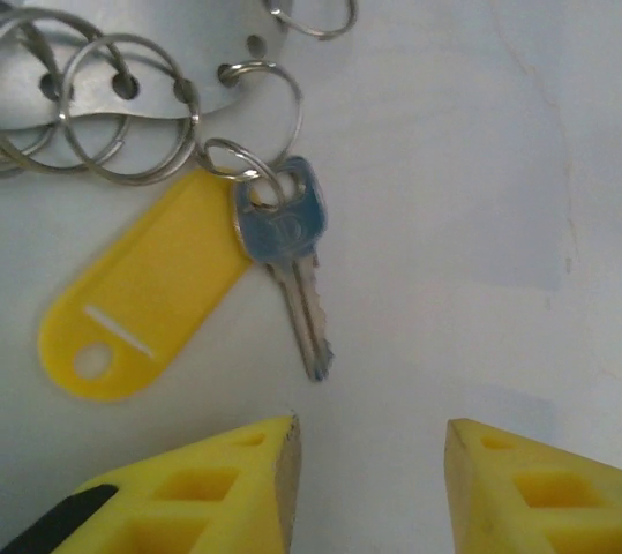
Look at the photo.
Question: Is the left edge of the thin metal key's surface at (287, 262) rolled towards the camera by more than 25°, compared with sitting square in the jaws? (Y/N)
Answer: Y

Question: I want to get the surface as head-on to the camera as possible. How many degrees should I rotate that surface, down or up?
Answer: Turn it 7° up.

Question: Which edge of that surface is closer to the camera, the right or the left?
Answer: The left edge.

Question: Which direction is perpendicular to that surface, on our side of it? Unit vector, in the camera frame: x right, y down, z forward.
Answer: x=0.64, y=0.12, z=-0.76

